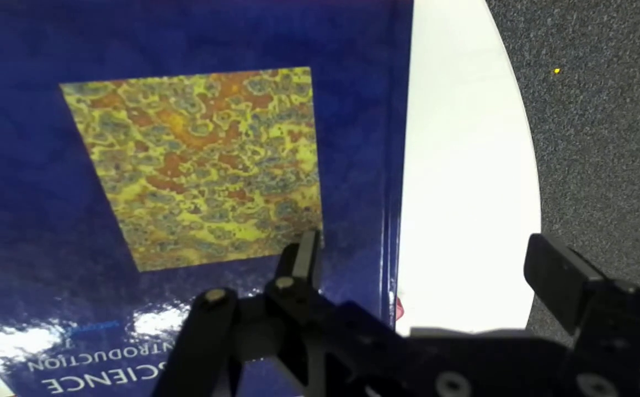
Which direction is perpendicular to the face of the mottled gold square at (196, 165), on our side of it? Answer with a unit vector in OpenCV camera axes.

x=0.11, y=0.51, z=-0.86

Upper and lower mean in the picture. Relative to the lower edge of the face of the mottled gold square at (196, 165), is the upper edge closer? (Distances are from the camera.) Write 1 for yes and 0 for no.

1

